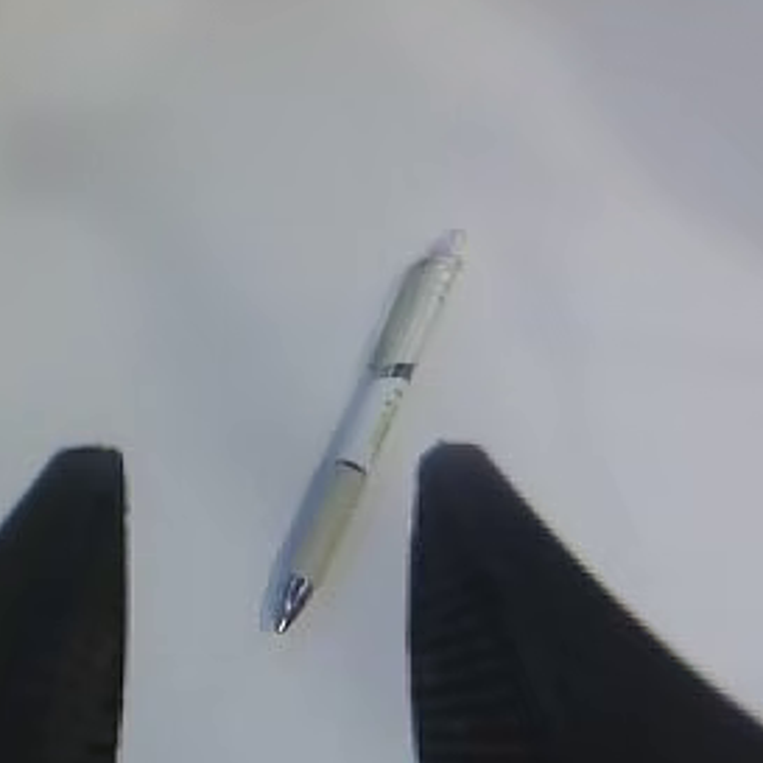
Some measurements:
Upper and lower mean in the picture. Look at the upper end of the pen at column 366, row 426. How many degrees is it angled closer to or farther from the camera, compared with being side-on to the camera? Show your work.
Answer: Ends: upper column 451, row 228; lower column 278, row 633
Axis, lower to upper (right, down, forward): x=0.37, y=-0.85, z=0.38
Result: Farther from the camera by 21°.
